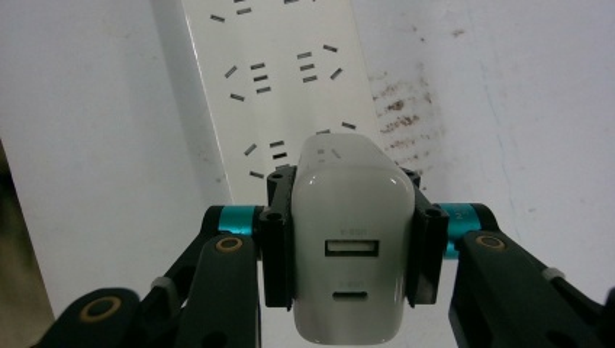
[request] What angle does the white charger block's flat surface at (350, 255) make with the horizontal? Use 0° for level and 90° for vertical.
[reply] 11°.
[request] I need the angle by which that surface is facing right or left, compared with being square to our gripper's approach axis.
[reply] 0°.
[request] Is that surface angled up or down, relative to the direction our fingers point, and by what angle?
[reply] Up by 4°.
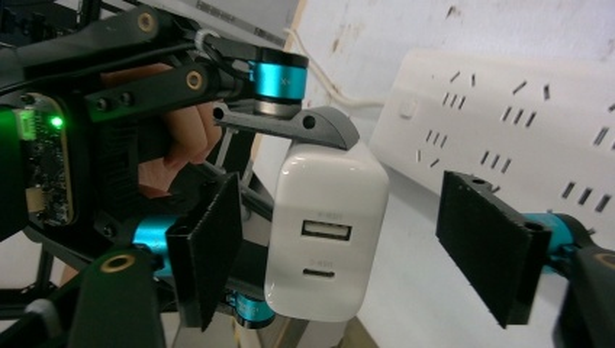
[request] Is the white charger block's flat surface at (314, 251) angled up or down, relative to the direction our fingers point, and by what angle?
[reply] Up by 4°.
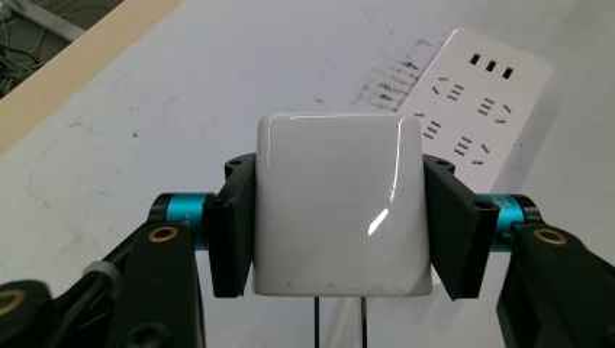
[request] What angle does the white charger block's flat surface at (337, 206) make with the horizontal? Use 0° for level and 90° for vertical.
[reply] 16°.
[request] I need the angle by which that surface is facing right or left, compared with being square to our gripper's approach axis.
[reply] Left by 3°.
